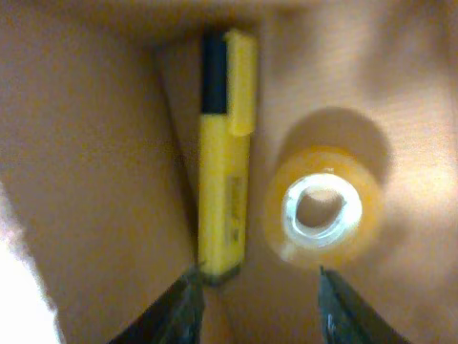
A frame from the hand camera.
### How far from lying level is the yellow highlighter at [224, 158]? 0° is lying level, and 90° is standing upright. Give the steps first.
Ends: upper [231, 29]; lower [217, 283]
Axis, lower to upper (right, down, forward): [0.06, -0.98, -0.20]
Up: [-0.23, 0.22, -0.95]
Result: 2°

